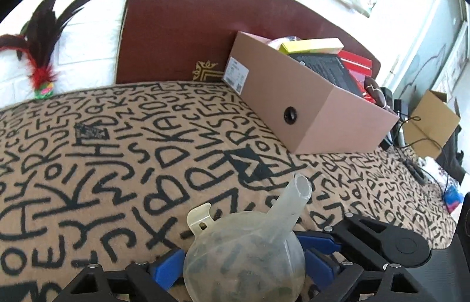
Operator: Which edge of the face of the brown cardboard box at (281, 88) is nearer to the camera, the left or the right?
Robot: right
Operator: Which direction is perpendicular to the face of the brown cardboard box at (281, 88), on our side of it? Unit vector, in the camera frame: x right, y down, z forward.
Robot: [-0.85, 0.08, -0.51]
